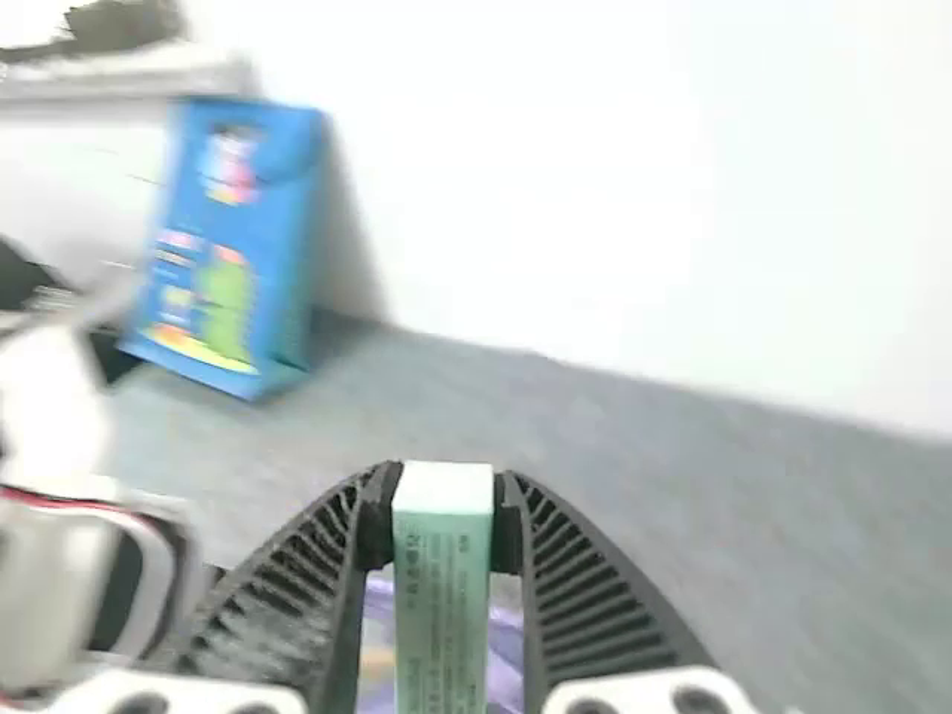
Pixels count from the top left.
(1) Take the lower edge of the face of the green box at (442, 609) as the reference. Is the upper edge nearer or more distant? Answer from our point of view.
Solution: Nearer.
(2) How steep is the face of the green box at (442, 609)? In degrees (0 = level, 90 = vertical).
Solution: 73 degrees.
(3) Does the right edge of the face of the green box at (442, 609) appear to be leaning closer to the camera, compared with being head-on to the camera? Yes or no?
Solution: Yes.
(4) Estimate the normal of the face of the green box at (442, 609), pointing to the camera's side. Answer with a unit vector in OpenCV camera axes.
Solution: (-0.10, 0.31, -0.95)
